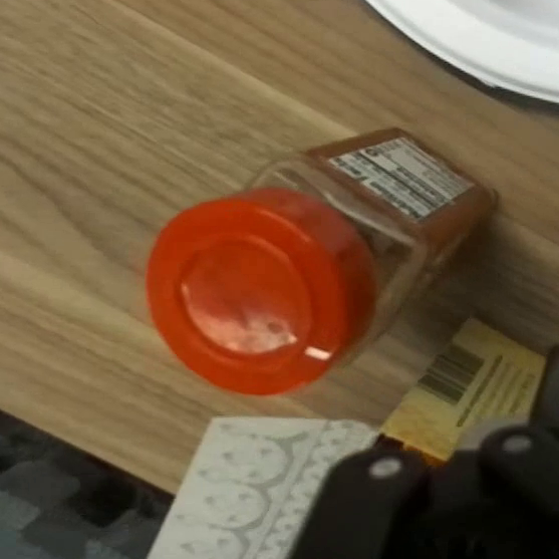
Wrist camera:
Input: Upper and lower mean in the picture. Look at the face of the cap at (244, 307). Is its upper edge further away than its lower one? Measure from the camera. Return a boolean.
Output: false
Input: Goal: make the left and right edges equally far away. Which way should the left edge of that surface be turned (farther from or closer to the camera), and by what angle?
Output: turn it closer to the camera by 32°
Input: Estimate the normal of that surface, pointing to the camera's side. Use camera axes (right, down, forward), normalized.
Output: x=-0.47, y=0.30, z=-0.83
